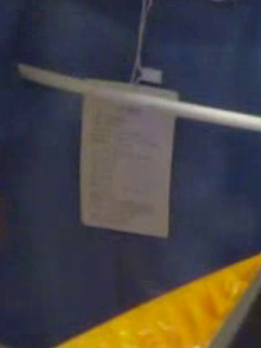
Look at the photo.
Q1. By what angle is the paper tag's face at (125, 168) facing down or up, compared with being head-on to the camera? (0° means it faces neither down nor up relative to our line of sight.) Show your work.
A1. Normal (right, down, forward): [-0.10, 0.36, -0.93]
Result: 21° down

